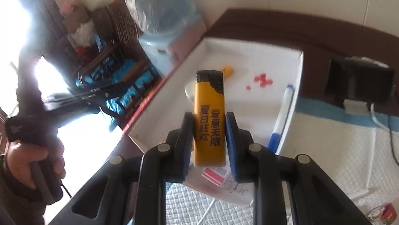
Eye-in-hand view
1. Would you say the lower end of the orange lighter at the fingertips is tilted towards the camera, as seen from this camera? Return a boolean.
True
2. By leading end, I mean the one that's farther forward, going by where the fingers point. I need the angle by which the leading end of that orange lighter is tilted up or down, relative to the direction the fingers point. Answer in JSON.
{"direction": "up", "degrees": 42}
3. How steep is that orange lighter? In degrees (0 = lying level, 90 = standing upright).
11 degrees.
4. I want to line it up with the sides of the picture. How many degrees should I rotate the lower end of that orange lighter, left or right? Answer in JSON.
{"turn": "right", "degrees": 1}
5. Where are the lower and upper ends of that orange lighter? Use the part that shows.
(208, 167) and (210, 70)
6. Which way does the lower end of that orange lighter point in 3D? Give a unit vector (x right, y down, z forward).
[-0.05, 0.94, -0.33]
